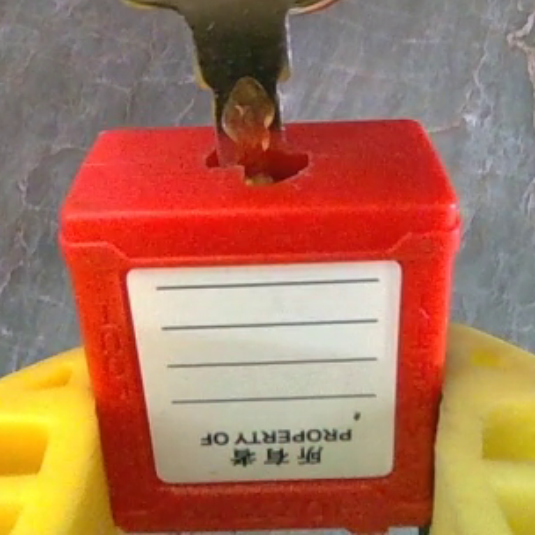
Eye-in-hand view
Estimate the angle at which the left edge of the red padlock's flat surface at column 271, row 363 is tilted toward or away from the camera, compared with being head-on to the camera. 1° away from the camera
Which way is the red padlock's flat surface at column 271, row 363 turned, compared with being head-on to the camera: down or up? Down
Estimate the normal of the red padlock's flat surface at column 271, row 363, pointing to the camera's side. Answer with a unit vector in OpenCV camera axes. [-0.02, 0.52, -0.86]
